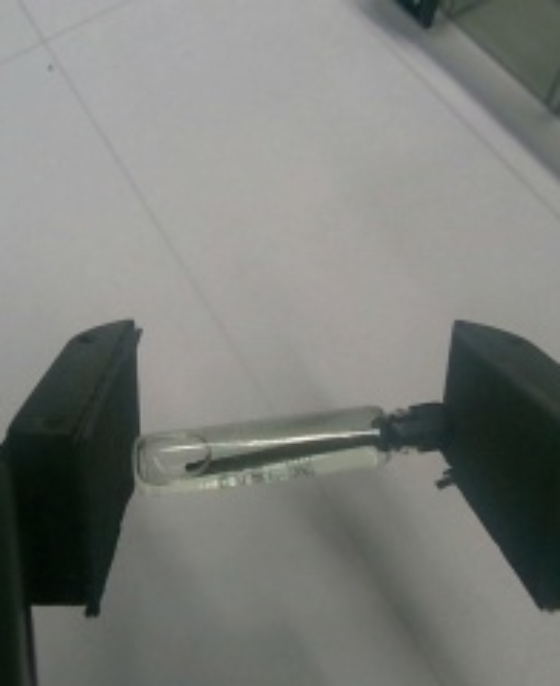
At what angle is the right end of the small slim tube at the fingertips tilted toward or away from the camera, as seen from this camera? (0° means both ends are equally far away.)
away from the camera by 2°
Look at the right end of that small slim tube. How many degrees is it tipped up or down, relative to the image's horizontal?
up by 6°
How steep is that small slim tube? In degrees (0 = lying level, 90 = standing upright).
5°
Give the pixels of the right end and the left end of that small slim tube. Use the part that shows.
x=388, y=439 and x=135, y=468
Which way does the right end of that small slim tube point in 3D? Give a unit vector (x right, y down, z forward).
x=0.99, y=-0.11, z=0.09
